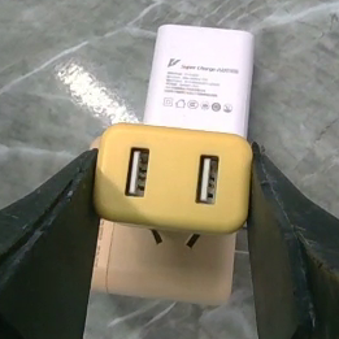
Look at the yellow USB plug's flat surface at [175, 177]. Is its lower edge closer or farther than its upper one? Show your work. Normal (right, down, forward): (-0.06, -0.17, -0.98)
Result: closer
